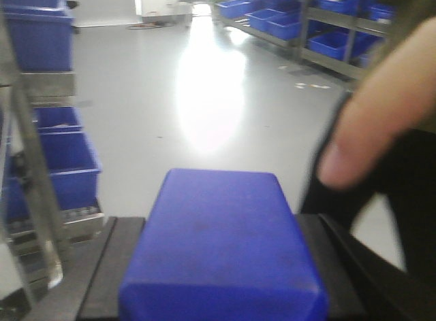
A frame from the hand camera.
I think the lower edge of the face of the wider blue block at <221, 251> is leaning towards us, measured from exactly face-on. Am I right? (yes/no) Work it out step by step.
Normal (right, down, forward): [0.02, -0.90, -0.43]
Result: Yes.
